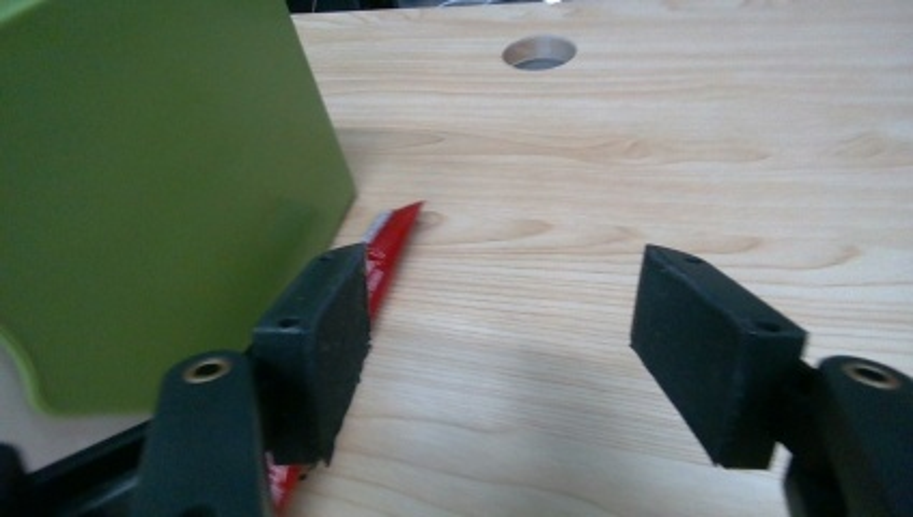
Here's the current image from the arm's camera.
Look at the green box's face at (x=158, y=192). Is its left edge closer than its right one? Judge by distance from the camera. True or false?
true
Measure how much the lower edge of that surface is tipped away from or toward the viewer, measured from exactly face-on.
1° away
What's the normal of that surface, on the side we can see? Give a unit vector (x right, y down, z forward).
x=0.97, y=0.08, z=-0.24
